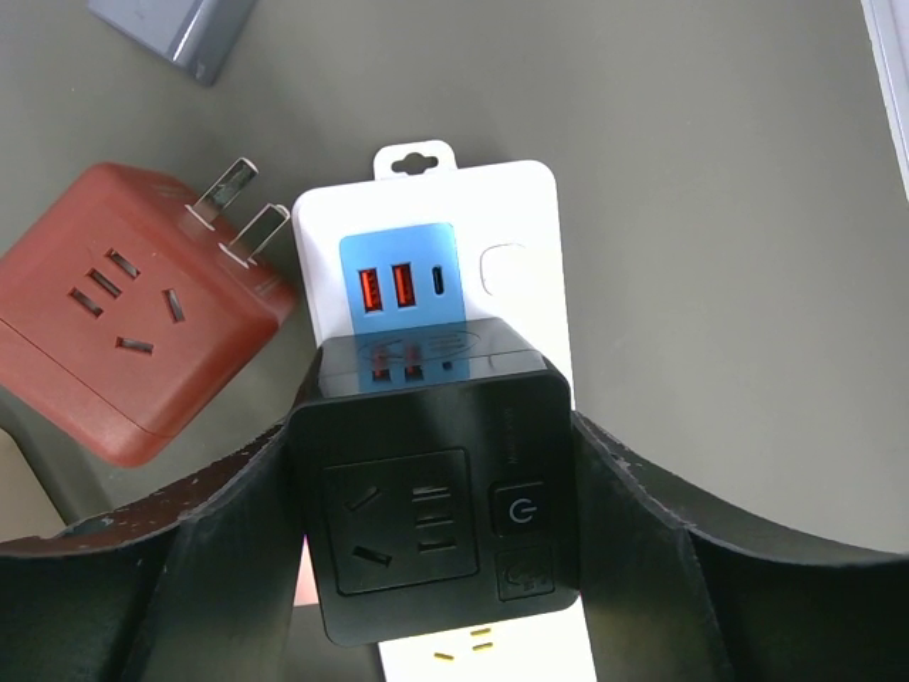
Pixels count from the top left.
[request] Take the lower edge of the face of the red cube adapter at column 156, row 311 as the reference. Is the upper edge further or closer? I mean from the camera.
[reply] Closer
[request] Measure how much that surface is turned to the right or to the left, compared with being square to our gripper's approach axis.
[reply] 10 deg right
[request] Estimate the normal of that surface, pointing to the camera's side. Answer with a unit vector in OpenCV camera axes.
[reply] x=0.15, y=0.22, z=-0.96
